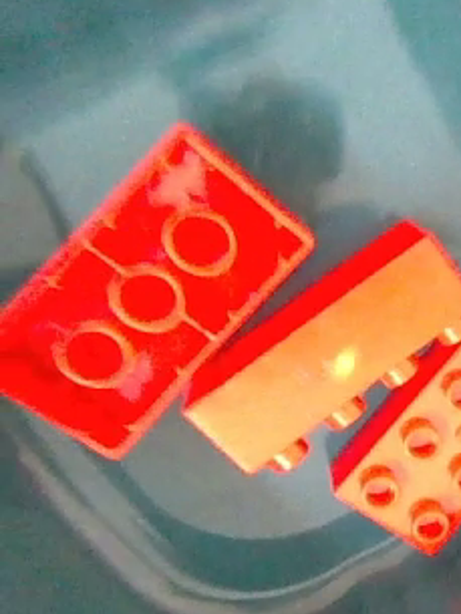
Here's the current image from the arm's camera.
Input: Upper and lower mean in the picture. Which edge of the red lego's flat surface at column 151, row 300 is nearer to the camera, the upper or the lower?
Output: upper
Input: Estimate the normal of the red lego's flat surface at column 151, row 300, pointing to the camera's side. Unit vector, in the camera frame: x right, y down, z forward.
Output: x=-0.10, y=0.17, z=-0.98
